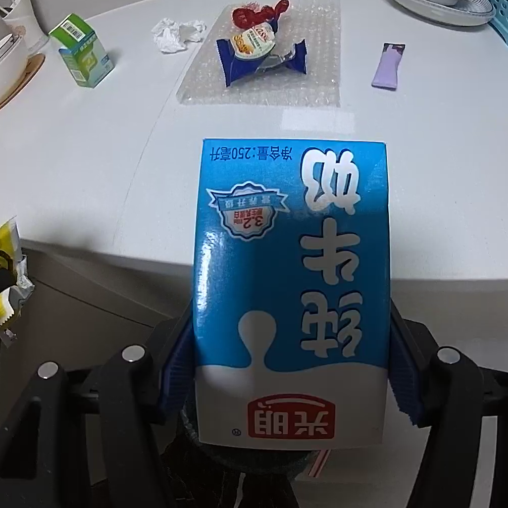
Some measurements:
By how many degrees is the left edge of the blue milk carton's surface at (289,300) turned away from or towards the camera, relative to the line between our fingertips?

0°.

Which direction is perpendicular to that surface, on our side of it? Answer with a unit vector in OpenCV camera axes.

x=-0.13, y=-0.07, z=-0.99

